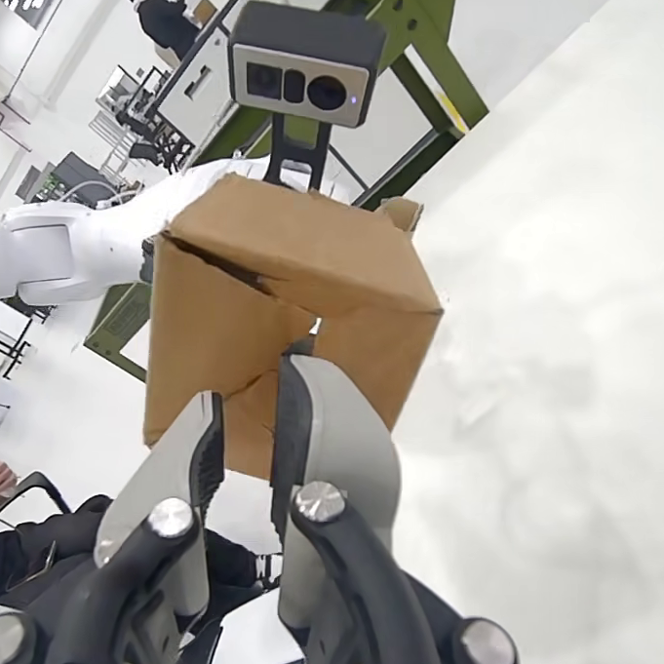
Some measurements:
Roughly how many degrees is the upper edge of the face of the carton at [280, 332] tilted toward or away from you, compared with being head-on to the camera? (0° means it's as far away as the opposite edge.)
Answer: toward me by 22°
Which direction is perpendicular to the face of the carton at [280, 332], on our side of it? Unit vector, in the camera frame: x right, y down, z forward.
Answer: x=0.03, y=0.38, z=-0.92
